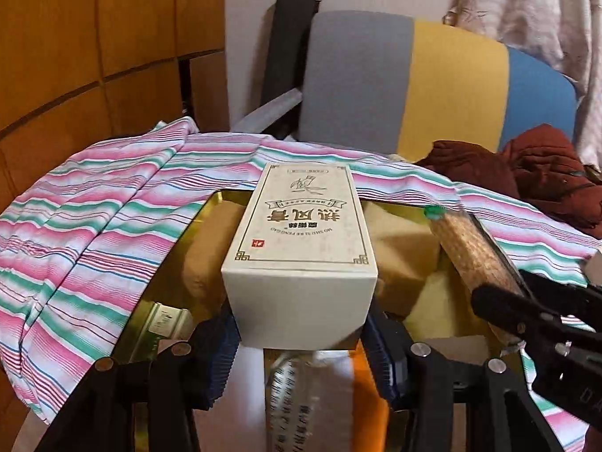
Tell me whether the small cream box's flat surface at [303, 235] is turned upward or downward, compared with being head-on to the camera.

upward

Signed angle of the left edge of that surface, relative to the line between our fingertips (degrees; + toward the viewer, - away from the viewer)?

-2

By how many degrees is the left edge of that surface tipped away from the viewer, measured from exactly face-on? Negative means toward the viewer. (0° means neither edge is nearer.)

1

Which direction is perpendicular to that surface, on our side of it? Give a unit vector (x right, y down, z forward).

(-0.02, -0.81, -0.59)

